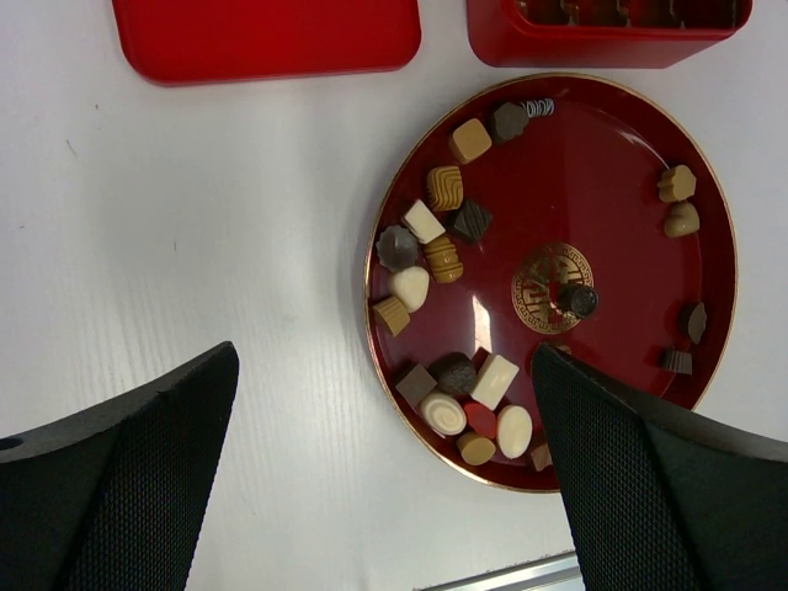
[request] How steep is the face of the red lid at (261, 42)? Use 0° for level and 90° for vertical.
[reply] 1 degree
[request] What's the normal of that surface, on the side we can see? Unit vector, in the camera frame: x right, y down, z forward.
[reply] x=0.23, y=0.06, z=-0.97
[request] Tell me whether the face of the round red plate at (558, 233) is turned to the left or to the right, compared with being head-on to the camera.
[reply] To the right
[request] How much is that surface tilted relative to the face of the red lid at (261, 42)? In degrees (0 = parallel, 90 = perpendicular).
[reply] 1 degree
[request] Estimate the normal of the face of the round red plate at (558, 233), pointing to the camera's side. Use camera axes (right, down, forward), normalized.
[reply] x=0.24, y=0.08, z=-0.97
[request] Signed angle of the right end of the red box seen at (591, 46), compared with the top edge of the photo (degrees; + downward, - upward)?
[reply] 0
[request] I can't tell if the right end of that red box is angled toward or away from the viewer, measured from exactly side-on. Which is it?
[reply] Away from the viewer
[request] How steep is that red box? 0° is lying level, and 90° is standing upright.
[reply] 2 degrees
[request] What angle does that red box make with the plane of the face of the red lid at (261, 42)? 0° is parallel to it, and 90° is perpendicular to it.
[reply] 2 degrees
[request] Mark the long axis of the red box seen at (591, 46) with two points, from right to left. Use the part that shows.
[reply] (740, 45) and (464, 46)
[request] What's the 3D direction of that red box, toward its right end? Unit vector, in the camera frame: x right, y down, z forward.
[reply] x=0.98, y=-0.11, z=0.19
